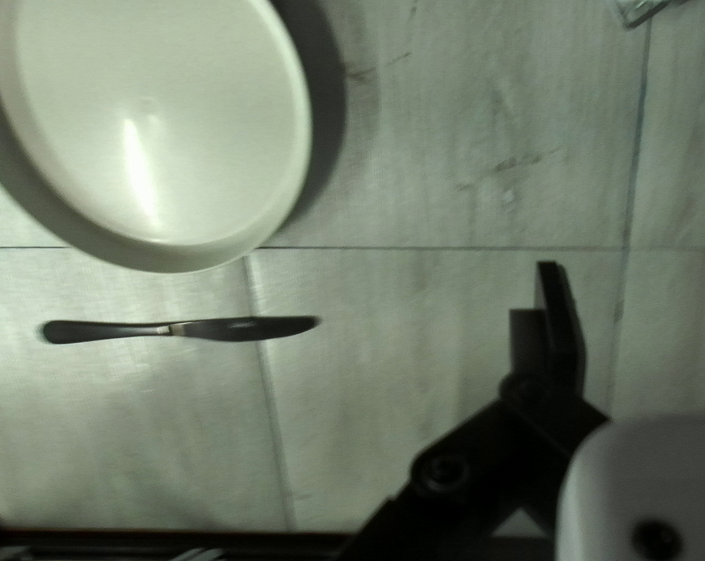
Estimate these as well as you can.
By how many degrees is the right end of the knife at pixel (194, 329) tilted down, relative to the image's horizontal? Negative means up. -1
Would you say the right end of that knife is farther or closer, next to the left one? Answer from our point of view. Closer
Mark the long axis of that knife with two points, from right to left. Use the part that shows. (319, 327) and (41, 332)
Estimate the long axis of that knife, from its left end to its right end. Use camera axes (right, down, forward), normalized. [0.96, -0.02, -0.27]
